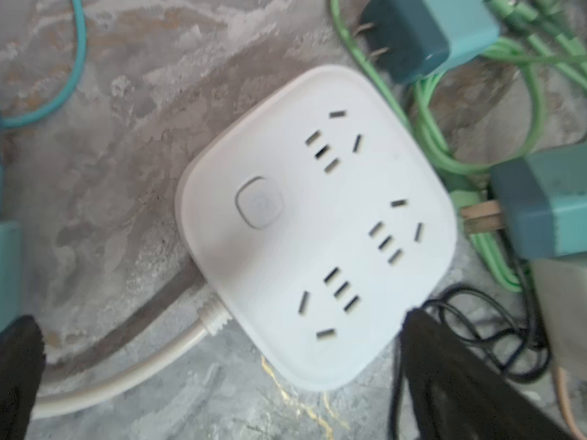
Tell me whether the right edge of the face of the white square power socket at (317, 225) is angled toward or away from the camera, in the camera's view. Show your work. Normal (right, down, forward): [0.38, 0.11, -0.92]
Result: Away
